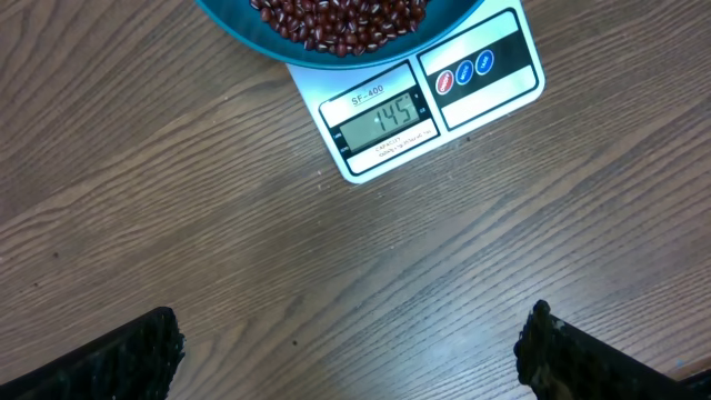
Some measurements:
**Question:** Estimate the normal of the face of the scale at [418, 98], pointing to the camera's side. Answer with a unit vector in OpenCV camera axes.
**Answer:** [0.00, 0.27, -0.96]

